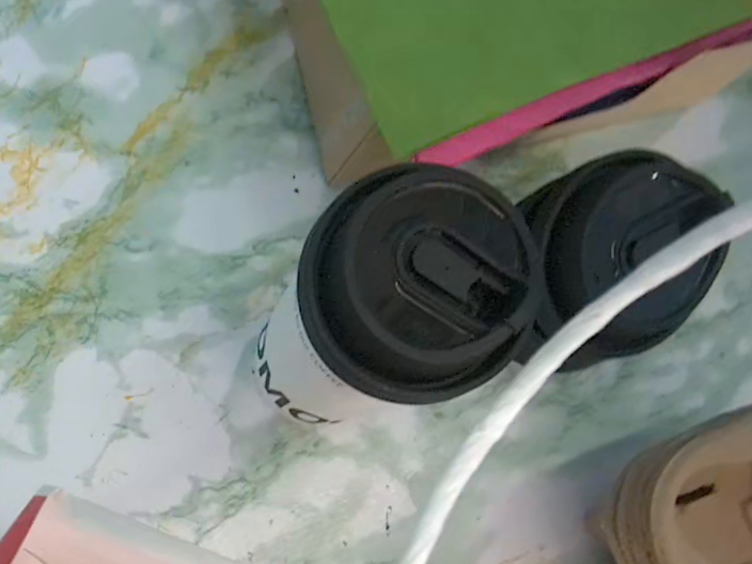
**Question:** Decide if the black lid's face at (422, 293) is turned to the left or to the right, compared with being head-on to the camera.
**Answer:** right

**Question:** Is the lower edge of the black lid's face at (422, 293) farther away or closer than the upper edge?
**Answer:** closer

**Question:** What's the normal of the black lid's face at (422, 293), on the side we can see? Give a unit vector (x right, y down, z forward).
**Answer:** [0.38, -0.37, -0.85]

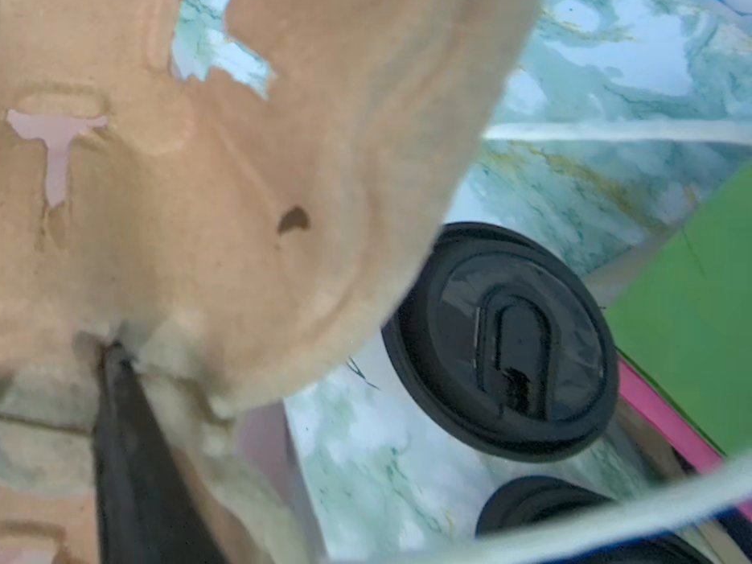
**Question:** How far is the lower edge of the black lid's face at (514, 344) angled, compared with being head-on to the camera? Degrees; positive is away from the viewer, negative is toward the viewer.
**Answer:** -5

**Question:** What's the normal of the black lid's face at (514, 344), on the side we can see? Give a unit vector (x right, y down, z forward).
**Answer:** [0.42, -0.12, -0.90]

